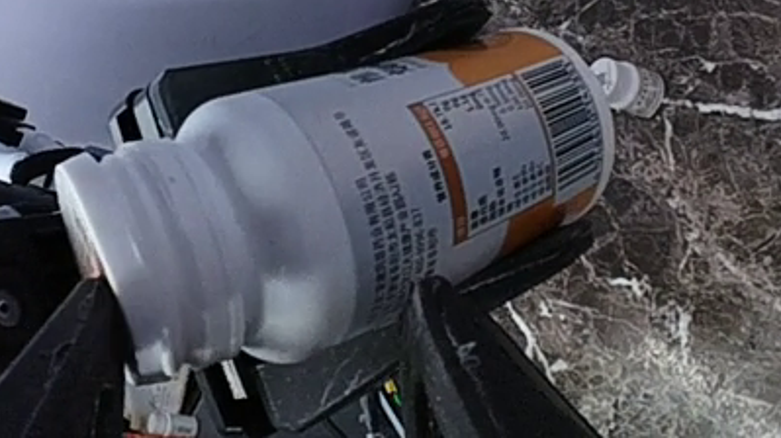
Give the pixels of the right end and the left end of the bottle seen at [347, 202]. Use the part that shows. [604, 95] and [80, 283]
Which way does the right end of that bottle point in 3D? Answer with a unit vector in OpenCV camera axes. x=0.82, y=-0.32, z=0.48
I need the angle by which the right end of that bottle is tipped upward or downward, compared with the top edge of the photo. Upward by 20 deg
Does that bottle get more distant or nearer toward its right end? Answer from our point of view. More distant
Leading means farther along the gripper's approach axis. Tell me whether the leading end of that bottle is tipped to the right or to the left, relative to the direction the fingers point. To the right
